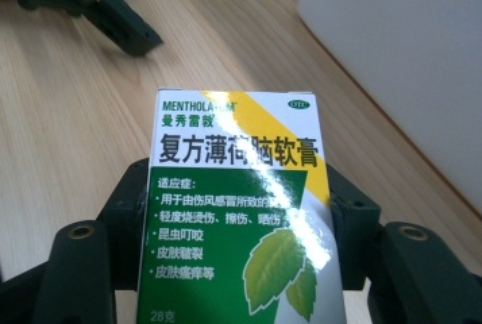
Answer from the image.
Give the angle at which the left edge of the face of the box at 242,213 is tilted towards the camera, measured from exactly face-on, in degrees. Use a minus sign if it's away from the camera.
7
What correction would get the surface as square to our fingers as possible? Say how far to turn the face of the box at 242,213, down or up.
turn it 40° down
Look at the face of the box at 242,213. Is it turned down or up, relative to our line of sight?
up
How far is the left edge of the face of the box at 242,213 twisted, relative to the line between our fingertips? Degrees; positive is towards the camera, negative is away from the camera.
-1
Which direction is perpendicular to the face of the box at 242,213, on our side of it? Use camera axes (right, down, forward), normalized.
(0.11, -0.38, -0.92)
